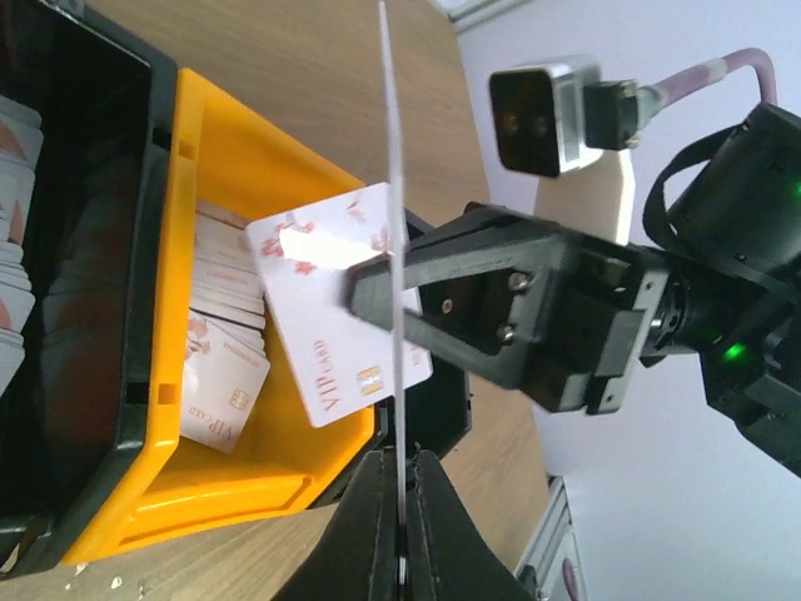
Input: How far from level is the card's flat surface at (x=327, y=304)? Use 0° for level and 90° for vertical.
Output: 42°
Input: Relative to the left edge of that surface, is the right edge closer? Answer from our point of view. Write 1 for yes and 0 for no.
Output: 0
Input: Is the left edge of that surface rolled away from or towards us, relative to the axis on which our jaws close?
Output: towards
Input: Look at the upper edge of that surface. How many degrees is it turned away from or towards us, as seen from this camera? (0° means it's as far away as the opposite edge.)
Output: towards by 20°
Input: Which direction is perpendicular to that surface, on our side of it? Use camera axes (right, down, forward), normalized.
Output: (0.43, 0.32, -0.84)
